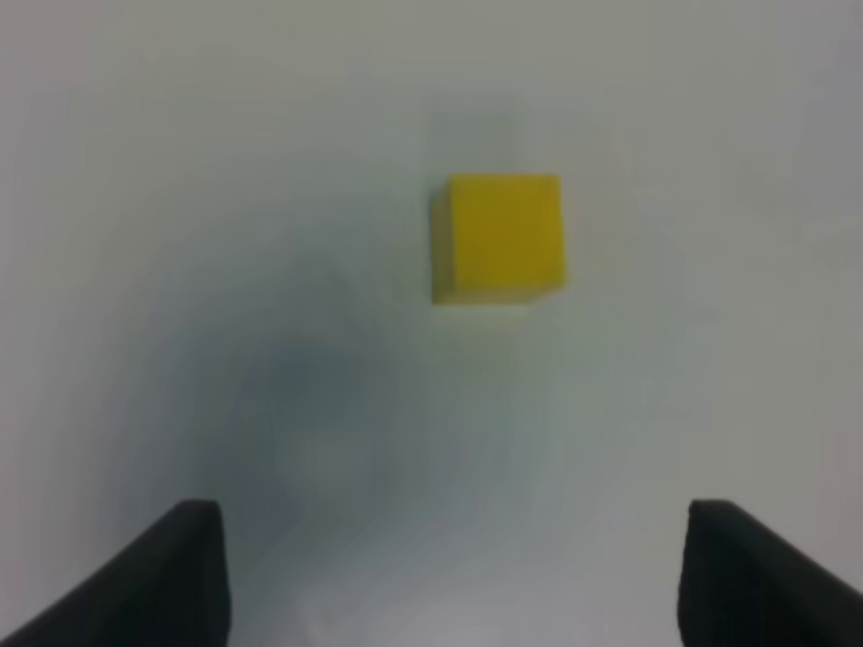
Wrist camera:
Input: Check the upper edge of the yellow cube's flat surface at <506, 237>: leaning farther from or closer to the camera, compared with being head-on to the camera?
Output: farther
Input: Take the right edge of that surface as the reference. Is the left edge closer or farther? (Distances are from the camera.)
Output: closer
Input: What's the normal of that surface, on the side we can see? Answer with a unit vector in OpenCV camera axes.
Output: x=0.18, y=-0.16, z=-0.97
